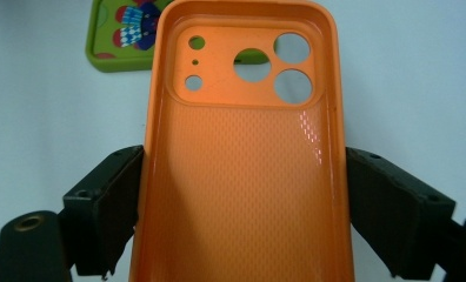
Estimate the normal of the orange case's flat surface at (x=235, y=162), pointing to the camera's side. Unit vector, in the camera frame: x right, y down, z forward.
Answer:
(0.05, -0.24, -0.97)
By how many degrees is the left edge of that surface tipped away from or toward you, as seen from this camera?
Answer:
toward by 4 deg
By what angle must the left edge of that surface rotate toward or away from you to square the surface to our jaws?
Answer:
turn it toward me by 1 deg
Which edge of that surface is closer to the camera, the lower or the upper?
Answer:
lower
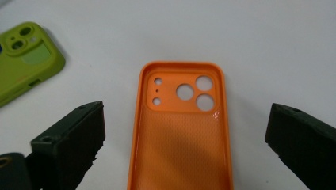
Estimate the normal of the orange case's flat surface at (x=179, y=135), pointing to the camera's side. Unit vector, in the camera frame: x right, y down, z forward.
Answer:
(-0.05, -0.38, -0.92)
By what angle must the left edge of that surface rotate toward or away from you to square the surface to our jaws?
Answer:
turn it toward me by 3 deg
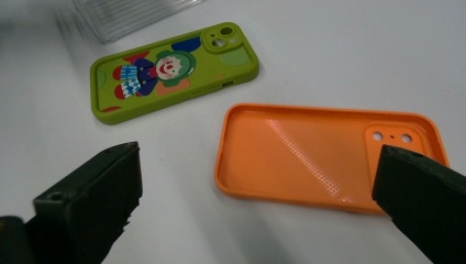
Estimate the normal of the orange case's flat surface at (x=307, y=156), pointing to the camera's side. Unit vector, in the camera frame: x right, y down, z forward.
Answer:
(-0.08, -0.48, -0.87)
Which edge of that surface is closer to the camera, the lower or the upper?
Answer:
lower
